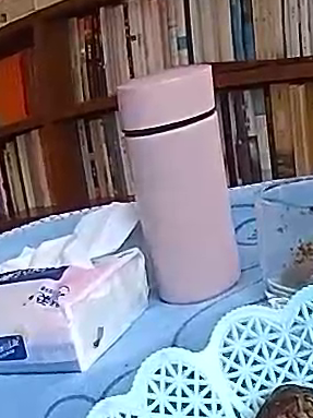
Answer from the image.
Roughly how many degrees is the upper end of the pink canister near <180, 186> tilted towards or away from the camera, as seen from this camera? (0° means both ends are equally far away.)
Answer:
Towards by 17°
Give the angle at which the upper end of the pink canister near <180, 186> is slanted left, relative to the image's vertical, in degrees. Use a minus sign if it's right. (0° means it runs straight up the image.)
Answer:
8
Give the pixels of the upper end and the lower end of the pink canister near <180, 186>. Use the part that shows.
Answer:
<166, 70> and <200, 301>
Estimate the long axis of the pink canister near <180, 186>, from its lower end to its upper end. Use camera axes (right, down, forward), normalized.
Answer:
[-0.21, -0.93, -0.31]
